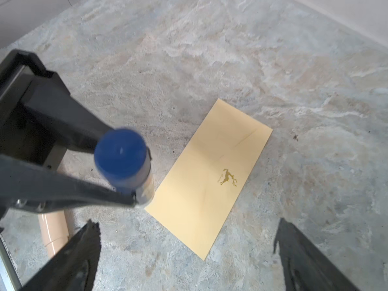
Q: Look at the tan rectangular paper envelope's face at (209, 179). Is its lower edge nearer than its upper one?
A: Yes
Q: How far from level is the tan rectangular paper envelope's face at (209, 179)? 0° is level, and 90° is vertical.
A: 1°
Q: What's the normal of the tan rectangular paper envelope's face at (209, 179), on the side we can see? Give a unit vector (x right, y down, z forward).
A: (-0.04, -0.34, -0.94)
